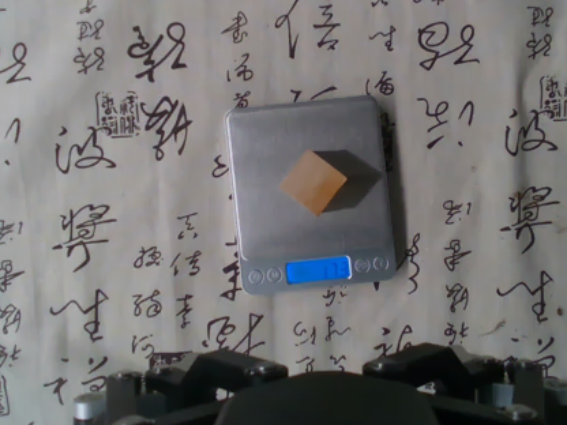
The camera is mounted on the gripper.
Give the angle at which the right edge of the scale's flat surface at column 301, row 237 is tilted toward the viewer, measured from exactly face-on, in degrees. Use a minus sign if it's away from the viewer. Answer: 3
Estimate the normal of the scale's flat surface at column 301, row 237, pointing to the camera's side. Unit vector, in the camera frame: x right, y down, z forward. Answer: (-0.07, 0.05, -1.00)
